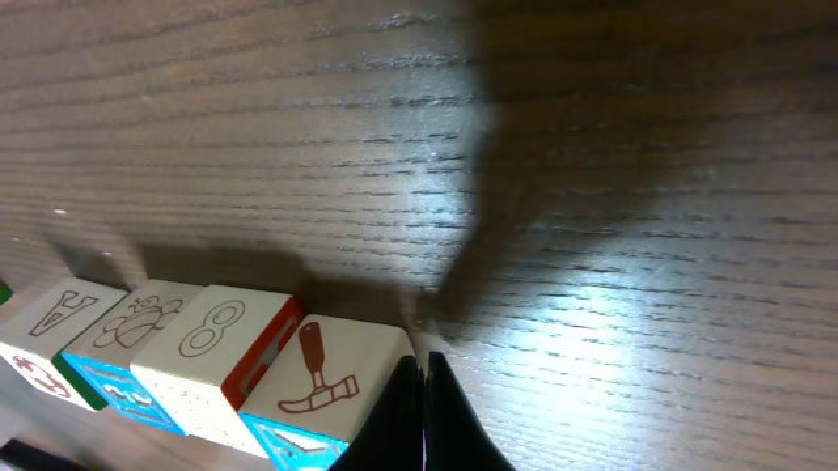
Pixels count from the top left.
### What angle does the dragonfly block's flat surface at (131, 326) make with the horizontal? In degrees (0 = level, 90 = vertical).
85 degrees

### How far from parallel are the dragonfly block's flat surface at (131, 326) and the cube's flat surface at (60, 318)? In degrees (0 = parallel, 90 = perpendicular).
5 degrees

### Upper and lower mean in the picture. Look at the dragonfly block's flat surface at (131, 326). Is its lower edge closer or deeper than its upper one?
Closer

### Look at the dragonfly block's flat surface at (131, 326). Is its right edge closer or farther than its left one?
Closer

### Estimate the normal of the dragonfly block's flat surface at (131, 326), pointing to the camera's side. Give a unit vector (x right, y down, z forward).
[-0.20, -0.76, -0.62]

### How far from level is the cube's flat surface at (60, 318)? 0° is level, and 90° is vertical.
86 degrees

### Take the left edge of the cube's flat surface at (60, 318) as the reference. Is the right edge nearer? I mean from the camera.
Yes

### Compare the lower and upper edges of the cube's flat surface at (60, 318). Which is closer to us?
The lower edge

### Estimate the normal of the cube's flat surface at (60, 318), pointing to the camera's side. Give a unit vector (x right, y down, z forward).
[-0.12, -0.76, -0.63]

